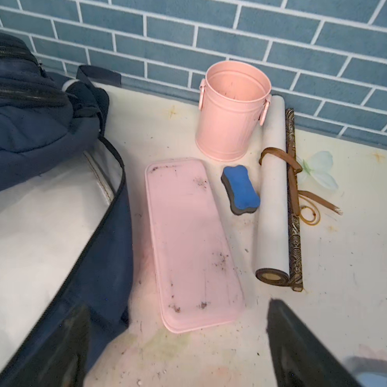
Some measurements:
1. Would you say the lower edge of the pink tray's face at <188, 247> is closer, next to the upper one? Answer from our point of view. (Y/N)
Y
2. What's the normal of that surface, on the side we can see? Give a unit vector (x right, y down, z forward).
(0.12, -0.55, -0.83)
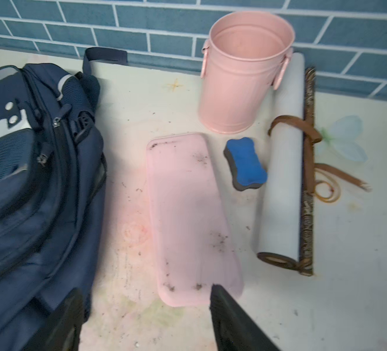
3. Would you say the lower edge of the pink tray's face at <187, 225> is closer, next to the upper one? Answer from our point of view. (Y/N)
Y
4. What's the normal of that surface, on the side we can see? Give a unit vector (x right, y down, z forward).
(0.10, -0.48, -0.87)
